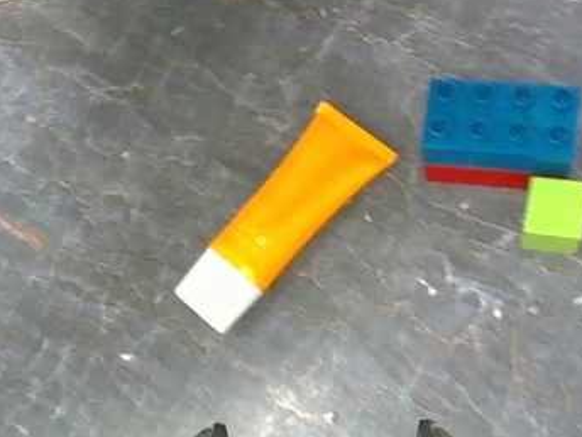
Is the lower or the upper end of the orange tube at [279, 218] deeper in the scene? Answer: Upper
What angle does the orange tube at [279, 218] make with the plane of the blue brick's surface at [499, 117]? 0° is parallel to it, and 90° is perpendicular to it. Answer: 5 deg
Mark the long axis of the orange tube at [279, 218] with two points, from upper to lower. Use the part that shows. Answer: [363, 121] and [198, 313]
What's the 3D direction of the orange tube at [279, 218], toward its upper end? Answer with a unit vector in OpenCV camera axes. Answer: (0.65, -0.74, 0.18)
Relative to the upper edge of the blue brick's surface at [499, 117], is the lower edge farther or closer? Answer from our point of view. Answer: Closer
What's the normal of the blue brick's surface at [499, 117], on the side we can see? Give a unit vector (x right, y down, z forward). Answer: (-0.24, -0.31, -0.92)
